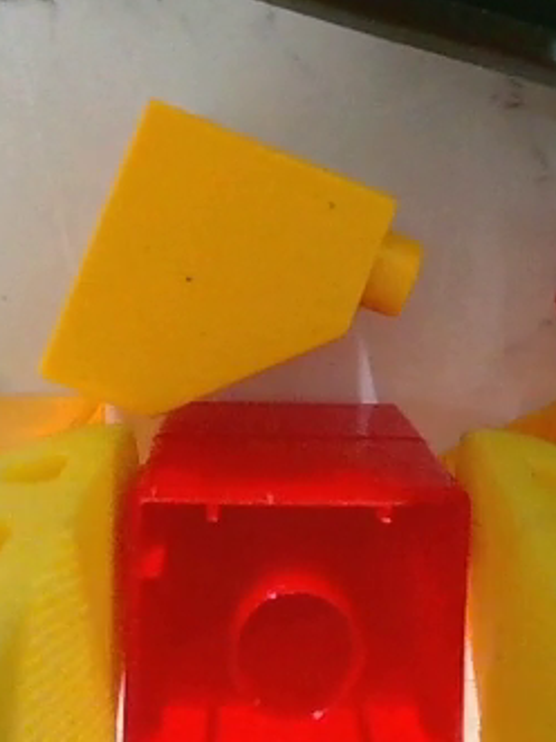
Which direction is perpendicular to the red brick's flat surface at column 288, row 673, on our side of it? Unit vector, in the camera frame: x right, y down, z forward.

[0.01, 0.19, -0.98]

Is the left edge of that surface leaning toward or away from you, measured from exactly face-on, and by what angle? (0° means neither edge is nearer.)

Toward by 1 degree.

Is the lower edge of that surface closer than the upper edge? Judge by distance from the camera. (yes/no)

No.

